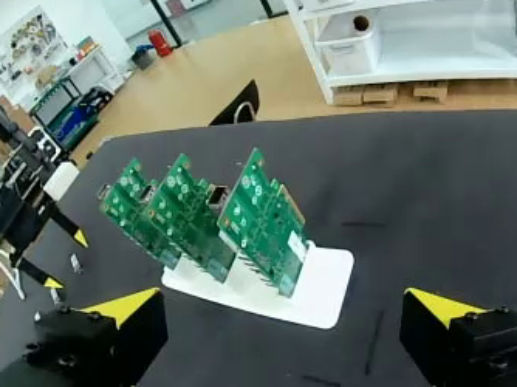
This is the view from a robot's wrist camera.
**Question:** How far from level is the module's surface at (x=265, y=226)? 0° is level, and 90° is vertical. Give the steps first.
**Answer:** Normal (right, down, forward): [0.83, 0.04, -0.56]
Up: [-0.44, -0.62, -0.65]
Result: 88 degrees

